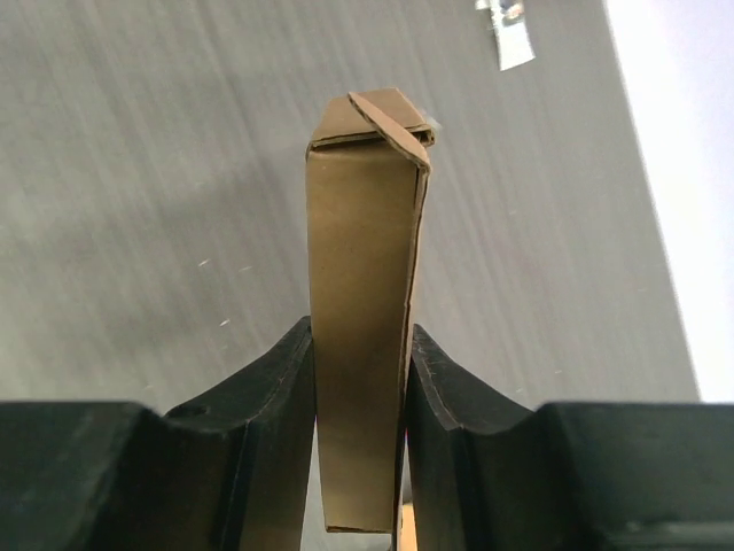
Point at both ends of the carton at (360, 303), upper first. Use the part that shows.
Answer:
(365, 87) and (355, 532)
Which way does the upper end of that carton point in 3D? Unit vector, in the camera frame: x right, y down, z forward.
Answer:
[0.03, -0.90, -0.43]
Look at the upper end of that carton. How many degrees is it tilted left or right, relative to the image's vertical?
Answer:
right by 1°
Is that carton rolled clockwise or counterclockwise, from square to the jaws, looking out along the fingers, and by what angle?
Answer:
clockwise by 1°
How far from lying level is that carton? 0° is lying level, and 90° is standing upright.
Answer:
25°
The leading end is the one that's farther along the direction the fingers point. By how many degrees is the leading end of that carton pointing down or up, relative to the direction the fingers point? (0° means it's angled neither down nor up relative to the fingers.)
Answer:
up by 65°
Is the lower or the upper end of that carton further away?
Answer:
lower
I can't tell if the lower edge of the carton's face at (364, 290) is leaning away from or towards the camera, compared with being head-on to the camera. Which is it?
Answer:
away
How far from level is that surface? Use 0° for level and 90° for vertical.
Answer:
50°
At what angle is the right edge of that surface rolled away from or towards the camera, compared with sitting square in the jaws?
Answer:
towards by 7°
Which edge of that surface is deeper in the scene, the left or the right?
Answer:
left
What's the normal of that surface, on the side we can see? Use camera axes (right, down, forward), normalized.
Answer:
[-0.13, 0.43, -0.89]
